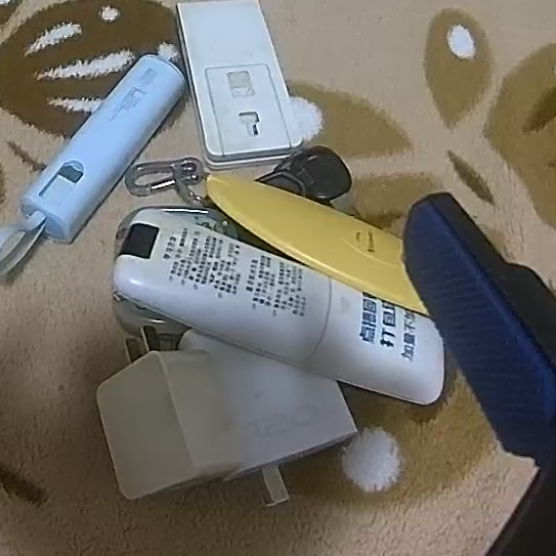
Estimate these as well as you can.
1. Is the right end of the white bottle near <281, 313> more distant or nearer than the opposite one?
more distant
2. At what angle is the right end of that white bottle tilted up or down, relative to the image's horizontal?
down by 22 deg
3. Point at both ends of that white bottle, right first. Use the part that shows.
<449, 375> and <116, 239>
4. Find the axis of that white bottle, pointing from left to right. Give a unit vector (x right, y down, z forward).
(0.89, 0.40, 0.23)
